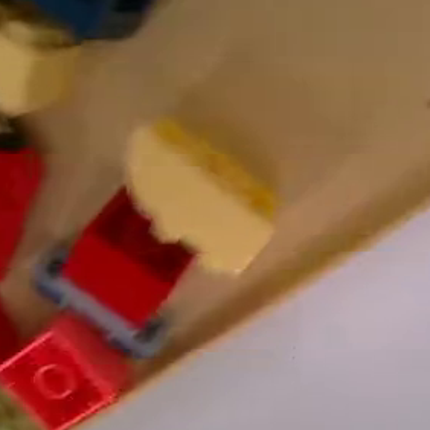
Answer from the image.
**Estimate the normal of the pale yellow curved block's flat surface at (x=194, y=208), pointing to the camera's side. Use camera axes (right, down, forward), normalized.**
[-0.17, 0.30, -0.94]

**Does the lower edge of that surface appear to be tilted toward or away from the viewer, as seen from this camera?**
away from the viewer

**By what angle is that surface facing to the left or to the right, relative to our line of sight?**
to the left by 12 deg

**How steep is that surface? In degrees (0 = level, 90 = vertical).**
2 deg

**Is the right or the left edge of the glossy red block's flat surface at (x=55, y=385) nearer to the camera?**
the right edge

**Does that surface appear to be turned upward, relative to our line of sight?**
no

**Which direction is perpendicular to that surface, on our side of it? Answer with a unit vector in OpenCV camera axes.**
[-0.12, 0.28, -0.95]

